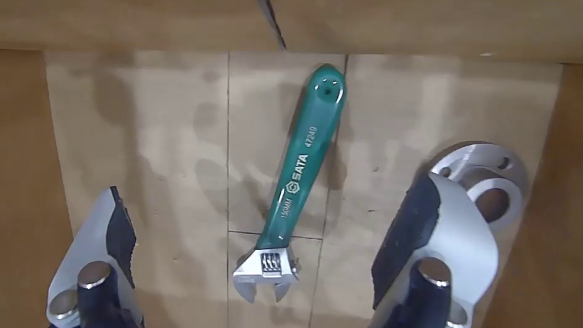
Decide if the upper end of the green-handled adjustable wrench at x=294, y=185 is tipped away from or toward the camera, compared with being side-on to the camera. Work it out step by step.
Ends: upper x=334, y=66; lower x=254, y=304
Axis, lower to upper (right, down, forward): x=0.30, y=-0.92, z=-0.24
Result: Toward
